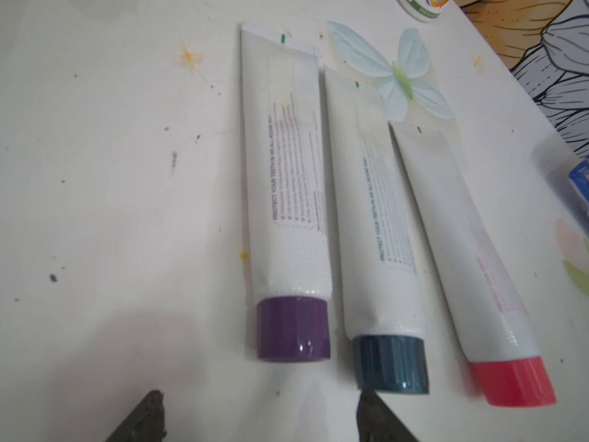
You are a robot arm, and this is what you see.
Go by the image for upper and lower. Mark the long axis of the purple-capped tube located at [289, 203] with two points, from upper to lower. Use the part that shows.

[282, 18] and [295, 362]

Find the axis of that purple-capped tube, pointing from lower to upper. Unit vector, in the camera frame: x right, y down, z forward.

[-0.04, -0.87, 0.50]

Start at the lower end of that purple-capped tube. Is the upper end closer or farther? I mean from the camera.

Farther.

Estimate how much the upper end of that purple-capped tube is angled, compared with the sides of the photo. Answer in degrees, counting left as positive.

2

